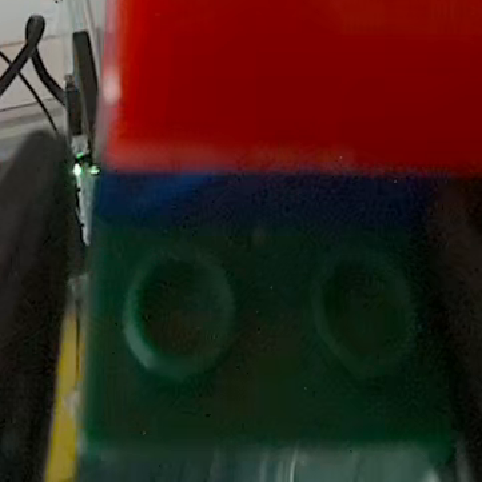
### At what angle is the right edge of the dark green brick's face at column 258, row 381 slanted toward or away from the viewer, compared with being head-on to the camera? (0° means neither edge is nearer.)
Away from the viewer by 4 degrees.

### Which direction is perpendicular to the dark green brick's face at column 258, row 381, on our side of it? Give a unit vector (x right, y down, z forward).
(0.05, 0.04, -1.00)

